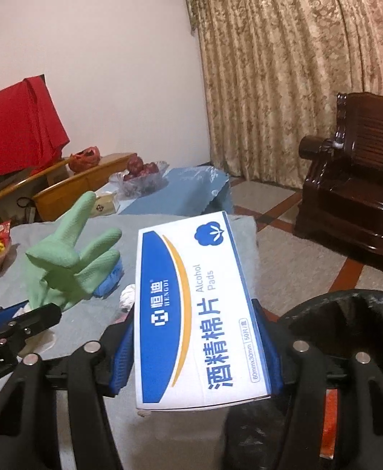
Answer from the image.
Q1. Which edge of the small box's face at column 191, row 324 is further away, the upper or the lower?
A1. the upper edge

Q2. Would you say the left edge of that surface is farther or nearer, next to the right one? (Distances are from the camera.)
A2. farther

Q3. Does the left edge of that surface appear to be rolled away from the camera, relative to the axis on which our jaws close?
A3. yes

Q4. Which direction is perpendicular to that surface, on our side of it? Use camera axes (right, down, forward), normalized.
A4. [-0.19, -0.66, -0.72]

